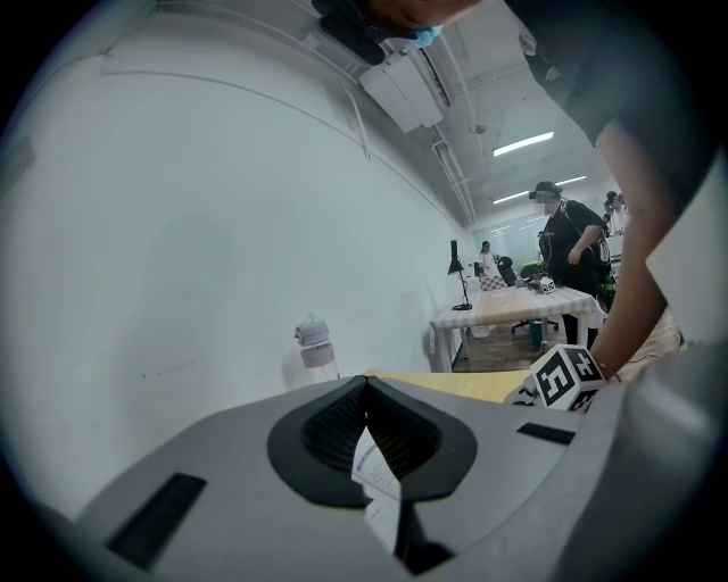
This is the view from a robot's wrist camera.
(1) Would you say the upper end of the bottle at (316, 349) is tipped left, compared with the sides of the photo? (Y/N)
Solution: Y
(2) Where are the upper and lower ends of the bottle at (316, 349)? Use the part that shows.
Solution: (306, 316) and (328, 382)
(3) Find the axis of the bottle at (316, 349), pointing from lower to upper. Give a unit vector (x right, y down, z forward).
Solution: x=-0.28, y=-0.96, z=0.04
